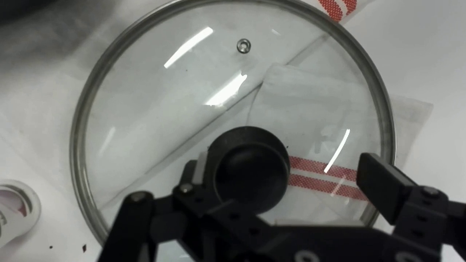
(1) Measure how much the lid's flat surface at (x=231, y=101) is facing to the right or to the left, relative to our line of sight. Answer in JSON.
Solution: {"direction": "right", "degrees": 5}
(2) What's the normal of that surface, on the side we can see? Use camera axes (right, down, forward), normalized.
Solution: [0.10, 0.15, -0.98]
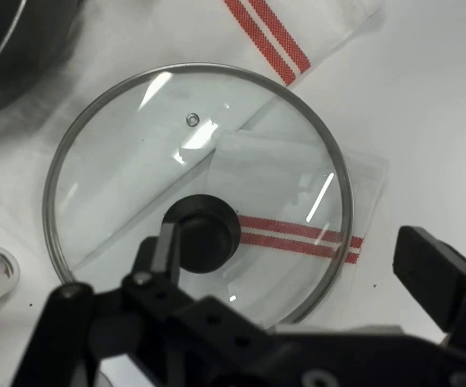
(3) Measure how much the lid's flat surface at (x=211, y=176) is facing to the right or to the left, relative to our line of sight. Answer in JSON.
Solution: {"direction": "right", "degrees": 2}
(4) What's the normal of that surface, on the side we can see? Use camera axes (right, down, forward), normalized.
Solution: [0.08, 0.24, -0.97]
